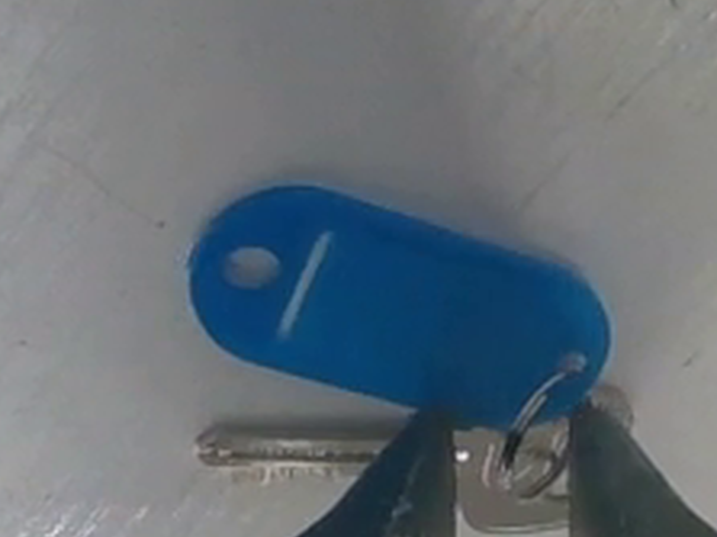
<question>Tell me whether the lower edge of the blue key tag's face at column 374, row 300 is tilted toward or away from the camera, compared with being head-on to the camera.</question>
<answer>away</answer>
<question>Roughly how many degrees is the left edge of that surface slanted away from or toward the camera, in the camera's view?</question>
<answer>toward by 8 degrees</answer>
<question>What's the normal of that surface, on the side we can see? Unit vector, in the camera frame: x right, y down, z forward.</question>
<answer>x=0.11, y=0.44, z=-0.89</answer>
